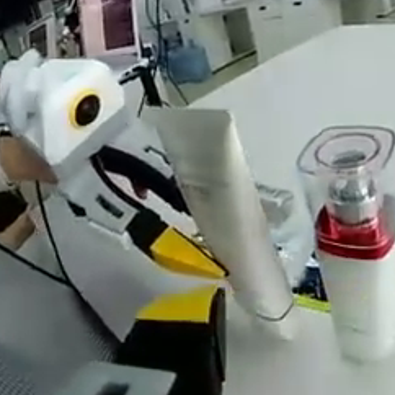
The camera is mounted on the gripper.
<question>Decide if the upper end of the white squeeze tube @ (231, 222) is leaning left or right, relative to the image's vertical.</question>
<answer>Left.</answer>
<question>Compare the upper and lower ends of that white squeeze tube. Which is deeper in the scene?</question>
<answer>Lower.</answer>
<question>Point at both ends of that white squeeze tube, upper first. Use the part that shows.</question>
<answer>(184, 100) and (289, 338)</answer>
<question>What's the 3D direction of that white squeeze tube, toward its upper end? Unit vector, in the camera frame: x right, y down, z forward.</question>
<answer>x=-0.36, y=-0.80, z=-0.47</answer>
